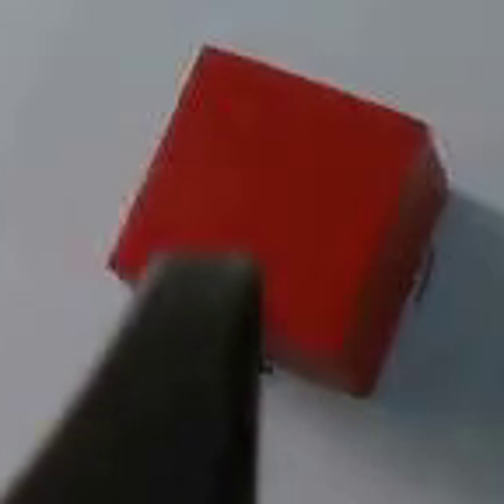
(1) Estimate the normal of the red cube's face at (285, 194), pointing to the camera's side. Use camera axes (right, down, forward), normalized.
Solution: [-0.21, -0.21, -0.95]
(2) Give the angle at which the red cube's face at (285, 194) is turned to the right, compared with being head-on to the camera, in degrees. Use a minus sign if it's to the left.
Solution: -12
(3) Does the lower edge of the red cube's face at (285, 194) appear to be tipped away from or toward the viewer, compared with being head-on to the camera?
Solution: toward the viewer
